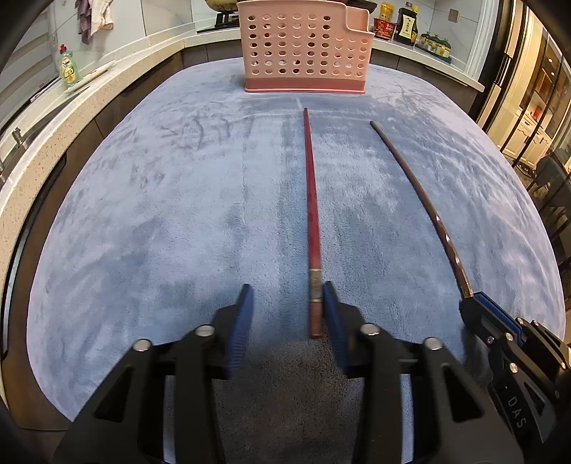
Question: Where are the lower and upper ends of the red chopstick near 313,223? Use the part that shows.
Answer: 315,338 and 305,107

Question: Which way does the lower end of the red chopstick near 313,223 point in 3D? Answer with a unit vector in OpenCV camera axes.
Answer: x=-0.03, y=0.85, z=-0.52

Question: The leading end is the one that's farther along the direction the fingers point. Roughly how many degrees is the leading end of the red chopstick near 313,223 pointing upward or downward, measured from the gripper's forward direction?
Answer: 43° up

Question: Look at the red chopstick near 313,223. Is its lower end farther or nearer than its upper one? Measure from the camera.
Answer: Nearer

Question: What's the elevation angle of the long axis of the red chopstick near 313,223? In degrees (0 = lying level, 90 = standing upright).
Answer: 0°

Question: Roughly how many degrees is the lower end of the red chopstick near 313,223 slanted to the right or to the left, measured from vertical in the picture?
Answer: 2° right

